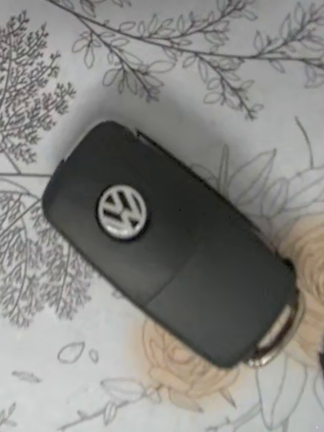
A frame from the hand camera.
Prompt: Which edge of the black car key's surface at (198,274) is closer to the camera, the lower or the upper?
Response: upper

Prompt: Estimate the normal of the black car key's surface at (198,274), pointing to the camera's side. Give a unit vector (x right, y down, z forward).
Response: (0.06, 0.34, -0.94)

